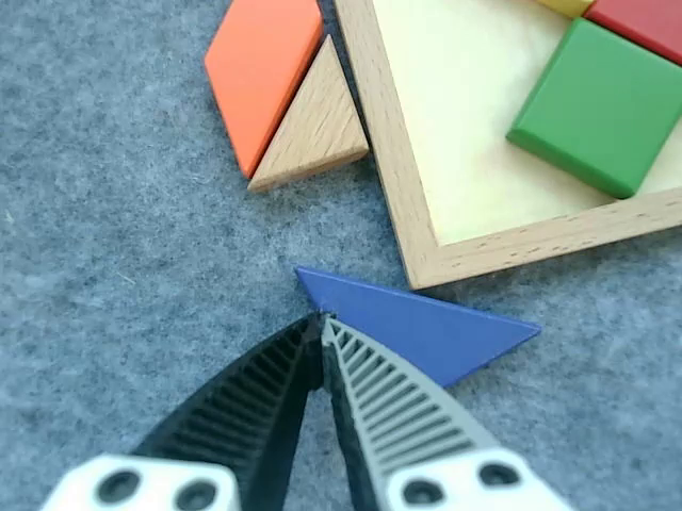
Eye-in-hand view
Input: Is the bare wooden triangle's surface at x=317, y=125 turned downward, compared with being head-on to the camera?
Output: Nope.
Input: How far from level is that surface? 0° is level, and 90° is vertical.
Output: 4 degrees.
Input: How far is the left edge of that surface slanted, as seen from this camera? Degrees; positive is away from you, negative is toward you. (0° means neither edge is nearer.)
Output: 8
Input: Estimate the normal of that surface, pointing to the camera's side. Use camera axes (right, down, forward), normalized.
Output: [-0.07, -0.13, -0.99]
